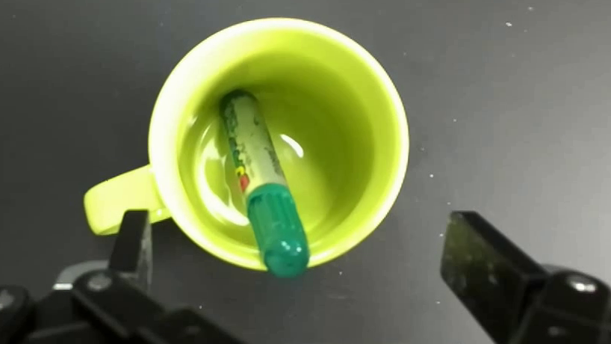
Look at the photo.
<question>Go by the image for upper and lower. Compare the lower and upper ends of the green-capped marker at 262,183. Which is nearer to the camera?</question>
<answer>the lower end</answer>
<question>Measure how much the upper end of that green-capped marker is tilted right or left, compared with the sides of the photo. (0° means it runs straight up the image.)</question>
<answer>18° left</answer>
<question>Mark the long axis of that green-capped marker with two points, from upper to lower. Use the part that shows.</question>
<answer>232,91 and 293,276</answer>
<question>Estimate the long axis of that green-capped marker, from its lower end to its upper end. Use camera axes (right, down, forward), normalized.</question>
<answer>[-0.25, -0.54, 0.80]</answer>
